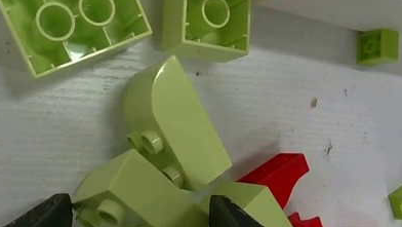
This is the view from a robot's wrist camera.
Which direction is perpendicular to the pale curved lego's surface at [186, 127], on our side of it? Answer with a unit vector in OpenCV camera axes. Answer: [0.50, -0.11, -0.86]
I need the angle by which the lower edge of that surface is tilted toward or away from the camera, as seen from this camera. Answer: toward the camera by 5°
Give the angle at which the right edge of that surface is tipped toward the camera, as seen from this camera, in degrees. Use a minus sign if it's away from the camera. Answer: -28
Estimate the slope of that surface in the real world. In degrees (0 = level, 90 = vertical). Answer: 2°
